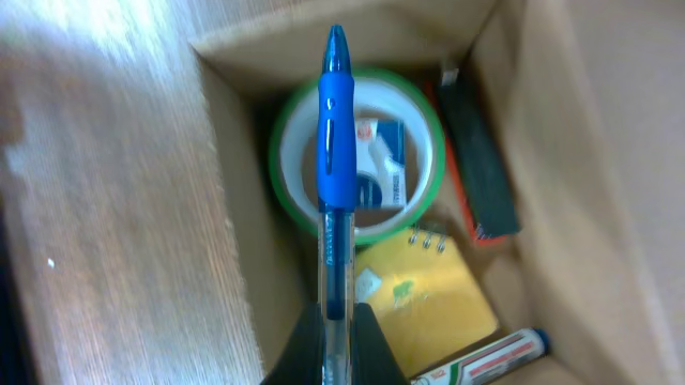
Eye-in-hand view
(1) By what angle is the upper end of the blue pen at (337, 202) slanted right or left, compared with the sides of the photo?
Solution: 0 degrees
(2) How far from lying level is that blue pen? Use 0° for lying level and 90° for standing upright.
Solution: 8 degrees
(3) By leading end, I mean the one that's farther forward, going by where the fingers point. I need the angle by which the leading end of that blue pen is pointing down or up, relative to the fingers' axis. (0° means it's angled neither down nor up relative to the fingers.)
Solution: Up by 54 degrees
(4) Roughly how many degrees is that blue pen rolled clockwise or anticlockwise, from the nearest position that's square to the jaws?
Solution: 0 degrees
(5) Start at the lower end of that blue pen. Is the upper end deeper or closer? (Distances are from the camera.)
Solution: Deeper
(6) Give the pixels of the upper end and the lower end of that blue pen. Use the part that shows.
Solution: (337, 26) and (337, 383)
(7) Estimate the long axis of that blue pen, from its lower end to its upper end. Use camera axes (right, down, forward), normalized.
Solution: x=0.00, y=-0.98, z=0.20
